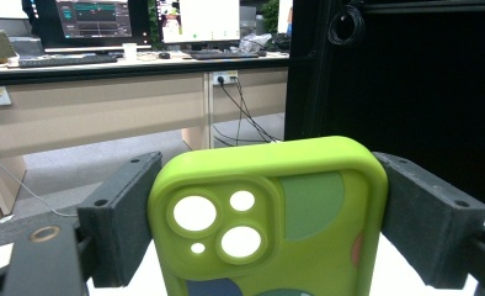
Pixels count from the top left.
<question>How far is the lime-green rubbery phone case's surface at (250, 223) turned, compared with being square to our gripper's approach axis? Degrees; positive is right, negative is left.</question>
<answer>4</answer>
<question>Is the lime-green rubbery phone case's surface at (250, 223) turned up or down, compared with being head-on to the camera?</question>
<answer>Down</answer>
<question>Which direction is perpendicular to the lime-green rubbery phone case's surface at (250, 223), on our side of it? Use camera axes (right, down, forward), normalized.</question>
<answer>[0.07, 0.28, -0.96]</answer>
